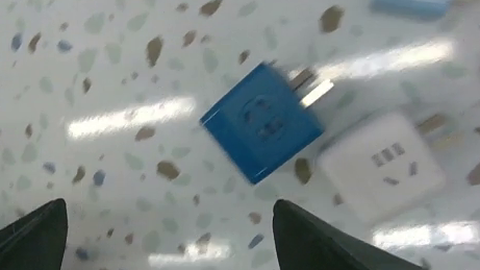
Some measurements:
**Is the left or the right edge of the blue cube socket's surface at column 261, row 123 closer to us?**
right

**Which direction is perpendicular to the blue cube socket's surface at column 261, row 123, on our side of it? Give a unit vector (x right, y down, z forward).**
(-0.23, 0.08, -0.97)

